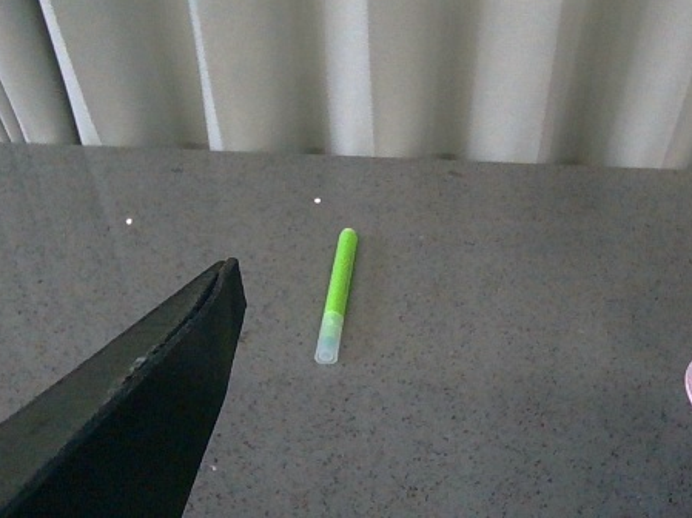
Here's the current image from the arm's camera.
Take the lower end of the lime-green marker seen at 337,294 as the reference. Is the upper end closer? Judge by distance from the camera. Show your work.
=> Ends: upper 350,228; lower 324,364
Axis, lower to upper (right, down, forward): (0.12, -0.68, 0.73)
Result: No.
